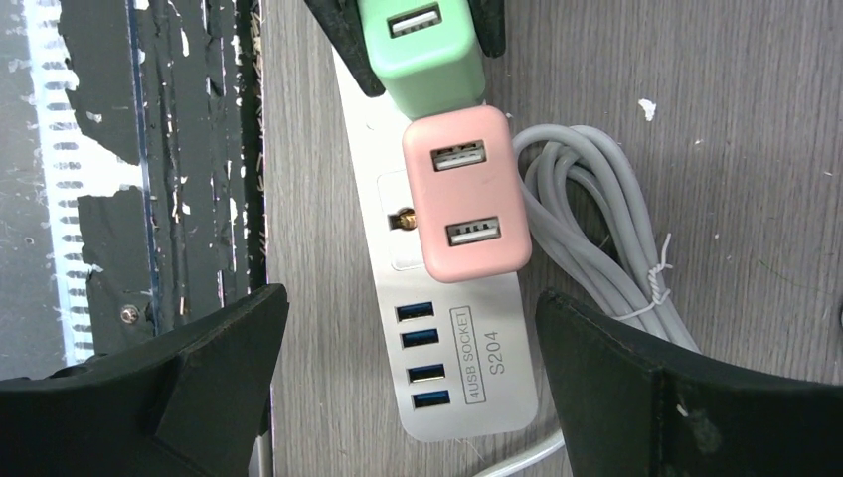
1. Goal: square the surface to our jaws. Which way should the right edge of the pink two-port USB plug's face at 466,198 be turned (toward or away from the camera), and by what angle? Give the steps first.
Normal (right, down, forward): (-0.12, 0.03, -0.99)
Line between the fingertips: (1.00, 0.00, 0.02)
Result: turn it away from the camera by 8 degrees
